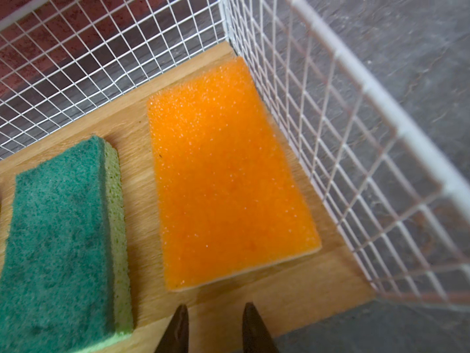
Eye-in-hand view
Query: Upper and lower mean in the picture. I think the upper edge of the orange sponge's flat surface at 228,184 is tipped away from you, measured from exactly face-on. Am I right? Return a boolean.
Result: True
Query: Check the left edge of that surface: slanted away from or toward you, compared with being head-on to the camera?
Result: Away
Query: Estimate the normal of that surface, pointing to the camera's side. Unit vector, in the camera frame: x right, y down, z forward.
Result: [-0.19, -0.43, -0.88]
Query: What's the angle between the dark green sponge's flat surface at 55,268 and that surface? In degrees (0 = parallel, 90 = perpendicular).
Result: 2 degrees
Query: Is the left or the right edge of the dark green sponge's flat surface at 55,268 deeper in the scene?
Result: Left
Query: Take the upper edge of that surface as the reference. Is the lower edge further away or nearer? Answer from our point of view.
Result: Nearer
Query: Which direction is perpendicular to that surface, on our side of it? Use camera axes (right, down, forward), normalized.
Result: [-0.20, -0.46, -0.87]
